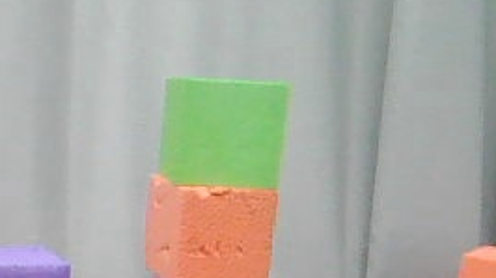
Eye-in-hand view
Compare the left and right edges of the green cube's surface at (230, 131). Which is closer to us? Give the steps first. Normal (right, down, forward): (0.23, 0.09, -0.97)
Result: Left.
